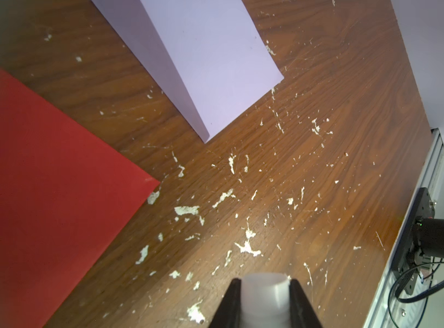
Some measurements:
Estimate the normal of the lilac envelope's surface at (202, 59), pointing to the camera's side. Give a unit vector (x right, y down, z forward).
x=0.36, y=-0.14, z=-0.92
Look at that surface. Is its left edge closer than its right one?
Yes
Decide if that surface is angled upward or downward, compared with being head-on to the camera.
Up
